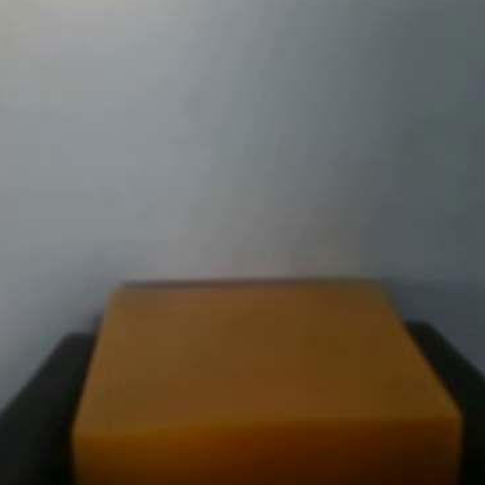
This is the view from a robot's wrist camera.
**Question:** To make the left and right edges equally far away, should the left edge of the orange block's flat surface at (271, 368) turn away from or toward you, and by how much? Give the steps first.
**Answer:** Normal (right, down, forward): (0.00, -0.91, -0.43)
Result: Turn it 2 degrees away from me

